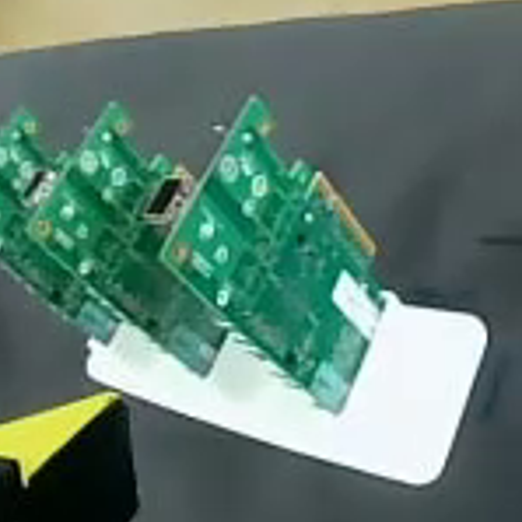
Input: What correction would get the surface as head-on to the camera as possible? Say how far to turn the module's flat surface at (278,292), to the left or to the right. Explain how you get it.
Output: Normal (right, down, forward): [0.75, 0.13, -0.65]
Result: turn it 51° left
